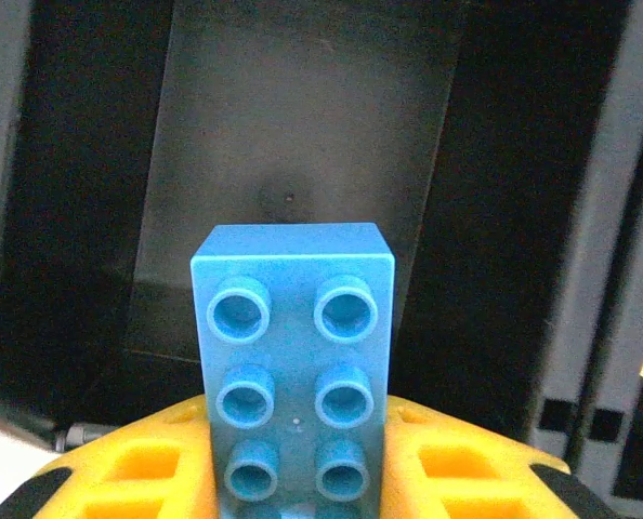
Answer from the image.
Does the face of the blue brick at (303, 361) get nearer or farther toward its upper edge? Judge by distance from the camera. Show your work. Normal (right, down, forward): [0.05, 0.28, -0.96]
Result: nearer
